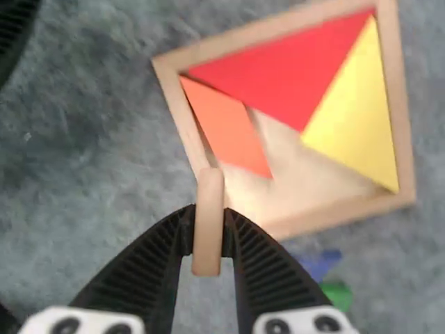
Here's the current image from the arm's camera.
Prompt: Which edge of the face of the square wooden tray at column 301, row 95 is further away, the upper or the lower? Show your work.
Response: Normal (right, down, forward): (0.03, 0.36, -0.93)
Result: Lower

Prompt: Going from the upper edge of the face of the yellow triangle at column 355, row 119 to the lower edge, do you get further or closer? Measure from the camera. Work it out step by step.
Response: Normal (right, down, forward): (0.04, 0.36, -0.93)
Result: Further

